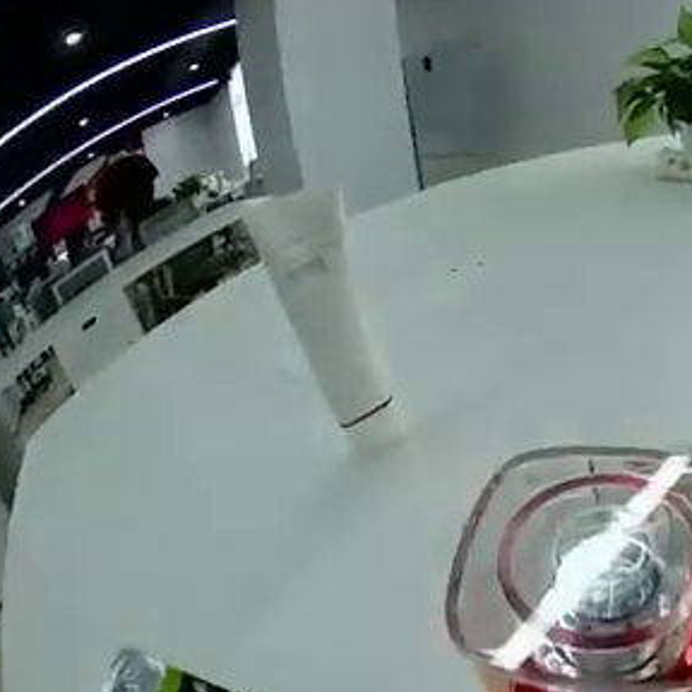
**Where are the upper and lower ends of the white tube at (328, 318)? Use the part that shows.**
(287, 186) and (380, 448)

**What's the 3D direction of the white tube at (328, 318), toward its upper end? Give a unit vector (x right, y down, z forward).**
(-0.35, -0.86, -0.37)

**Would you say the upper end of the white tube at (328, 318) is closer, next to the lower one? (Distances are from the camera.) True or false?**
True

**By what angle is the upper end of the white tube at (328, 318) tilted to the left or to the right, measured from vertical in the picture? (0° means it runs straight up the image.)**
Left by 20°

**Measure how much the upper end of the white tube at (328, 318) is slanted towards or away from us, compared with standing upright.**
Away by 2°

